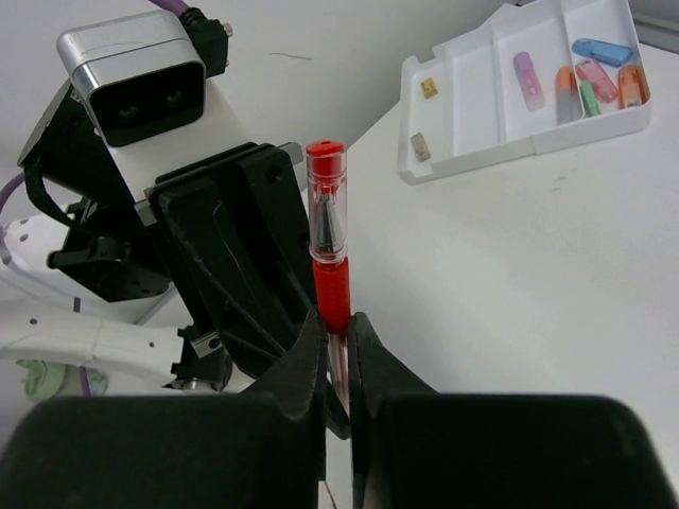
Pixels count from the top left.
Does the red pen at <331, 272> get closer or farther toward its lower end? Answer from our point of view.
Farther.
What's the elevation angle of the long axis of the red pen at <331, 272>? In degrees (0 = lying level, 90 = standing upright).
56 degrees.
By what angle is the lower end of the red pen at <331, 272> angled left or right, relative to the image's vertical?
4 degrees right.
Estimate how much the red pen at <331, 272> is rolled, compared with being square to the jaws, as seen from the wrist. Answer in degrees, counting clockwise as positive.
-1
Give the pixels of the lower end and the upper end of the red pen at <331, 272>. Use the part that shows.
<340, 407> and <323, 140>
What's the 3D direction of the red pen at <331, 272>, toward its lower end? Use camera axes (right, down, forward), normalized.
x=0.03, y=0.72, z=0.70
